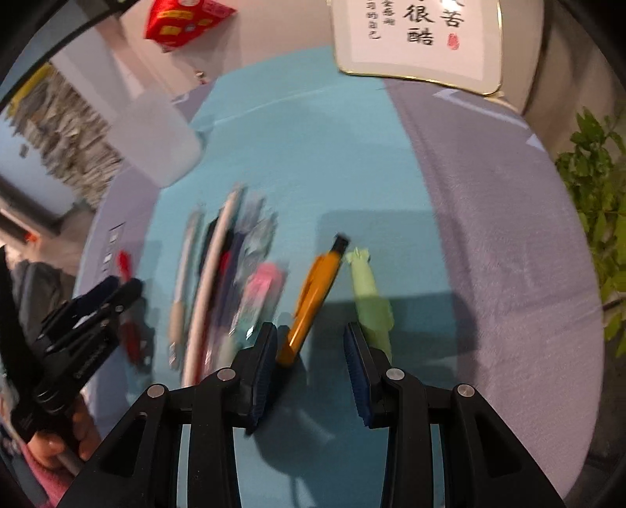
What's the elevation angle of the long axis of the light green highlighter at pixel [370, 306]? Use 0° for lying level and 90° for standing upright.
5 deg
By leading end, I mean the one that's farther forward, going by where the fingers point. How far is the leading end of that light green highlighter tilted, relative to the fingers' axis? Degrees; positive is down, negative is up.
-48
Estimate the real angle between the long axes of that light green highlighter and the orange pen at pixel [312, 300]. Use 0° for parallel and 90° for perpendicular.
35 deg
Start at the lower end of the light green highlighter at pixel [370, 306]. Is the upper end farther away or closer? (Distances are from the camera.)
farther away
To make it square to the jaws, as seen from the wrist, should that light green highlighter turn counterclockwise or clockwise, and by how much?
turn it clockwise by 14 deg
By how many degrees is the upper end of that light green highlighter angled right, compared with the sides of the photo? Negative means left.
-15
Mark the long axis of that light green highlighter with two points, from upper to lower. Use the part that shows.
[353, 248] and [385, 363]
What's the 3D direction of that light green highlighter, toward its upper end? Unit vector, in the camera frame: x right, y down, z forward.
(-0.18, -0.85, 0.50)
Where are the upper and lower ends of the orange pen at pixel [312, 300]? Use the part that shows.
[340, 234] and [282, 366]
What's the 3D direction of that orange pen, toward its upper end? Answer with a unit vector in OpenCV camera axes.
(0.39, -0.87, 0.30)
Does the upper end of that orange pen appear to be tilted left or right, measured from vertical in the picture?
right
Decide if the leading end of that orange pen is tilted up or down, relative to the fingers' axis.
up
